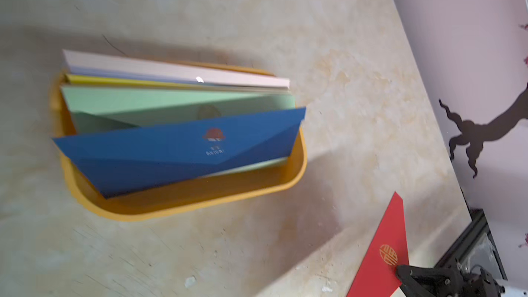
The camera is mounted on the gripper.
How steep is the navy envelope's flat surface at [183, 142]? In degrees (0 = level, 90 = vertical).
57 degrees
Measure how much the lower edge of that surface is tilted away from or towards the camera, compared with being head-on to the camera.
away from the camera by 41 degrees
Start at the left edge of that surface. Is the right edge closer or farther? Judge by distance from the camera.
farther
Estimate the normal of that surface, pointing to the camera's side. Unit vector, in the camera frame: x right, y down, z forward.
[0.35, 0.66, -0.67]
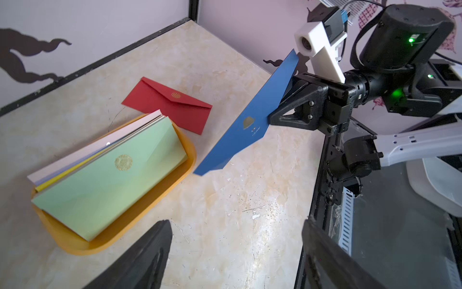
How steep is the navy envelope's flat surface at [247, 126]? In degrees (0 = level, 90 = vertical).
55 degrees
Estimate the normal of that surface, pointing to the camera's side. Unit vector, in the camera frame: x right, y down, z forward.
[0.26, 0.47, -0.84]
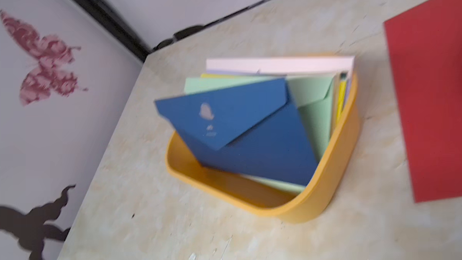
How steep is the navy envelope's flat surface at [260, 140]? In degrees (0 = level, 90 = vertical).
72 degrees
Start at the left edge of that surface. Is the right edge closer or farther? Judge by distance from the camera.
closer
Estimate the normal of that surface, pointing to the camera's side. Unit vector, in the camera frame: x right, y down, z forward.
[-0.56, 0.65, -0.52]
